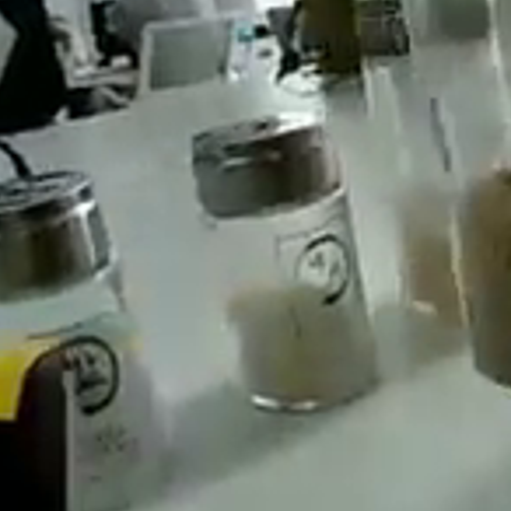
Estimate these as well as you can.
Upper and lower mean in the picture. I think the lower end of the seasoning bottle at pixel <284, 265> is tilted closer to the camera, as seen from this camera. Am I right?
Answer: No.
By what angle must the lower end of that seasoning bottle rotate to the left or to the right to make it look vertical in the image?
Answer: Turn it to the left by 12 degrees.
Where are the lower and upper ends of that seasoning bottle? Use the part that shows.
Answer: <316, 409> and <255, 119>
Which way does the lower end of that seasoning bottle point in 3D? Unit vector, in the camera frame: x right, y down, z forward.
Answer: (0.19, 0.94, 0.27)
